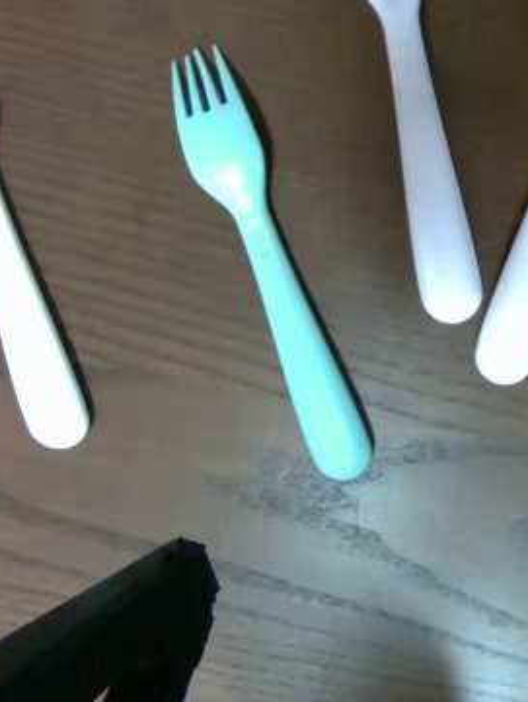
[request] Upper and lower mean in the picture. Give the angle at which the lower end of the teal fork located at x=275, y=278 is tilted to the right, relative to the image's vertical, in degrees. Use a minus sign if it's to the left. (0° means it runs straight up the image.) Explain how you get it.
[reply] Ends: lower x=352, y=478; upper x=188, y=51
Result: 21
